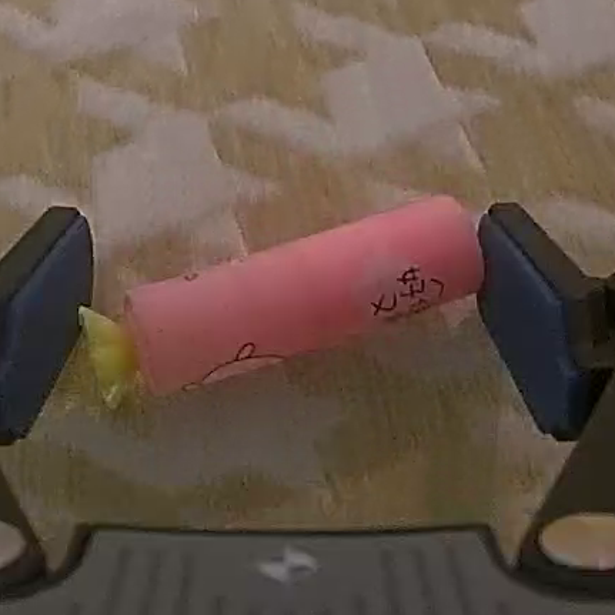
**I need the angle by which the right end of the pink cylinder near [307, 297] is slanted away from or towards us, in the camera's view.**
9 deg away from us.

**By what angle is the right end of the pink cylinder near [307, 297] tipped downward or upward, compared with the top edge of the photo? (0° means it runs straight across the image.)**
20 deg upward.

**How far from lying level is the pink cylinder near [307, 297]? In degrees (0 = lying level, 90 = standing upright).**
4 deg.

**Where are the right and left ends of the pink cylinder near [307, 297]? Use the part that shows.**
[477, 231] and [135, 357]

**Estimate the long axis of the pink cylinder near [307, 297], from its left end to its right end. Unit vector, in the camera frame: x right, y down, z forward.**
(0.92, -0.35, 0.15)

